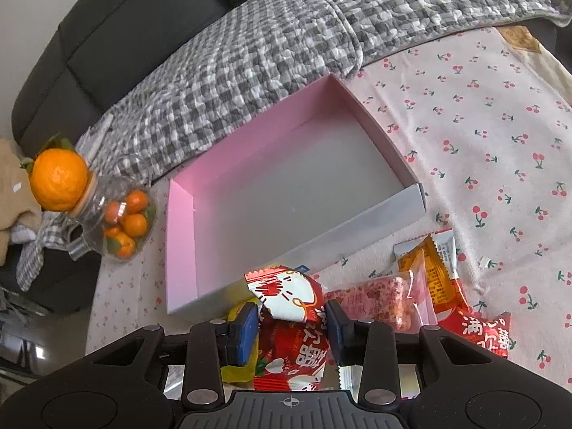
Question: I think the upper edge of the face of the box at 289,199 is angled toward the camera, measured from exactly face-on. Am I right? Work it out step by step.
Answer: Normal (right, down, forward): [-0.50, -0.46, -0.73]
Result: no

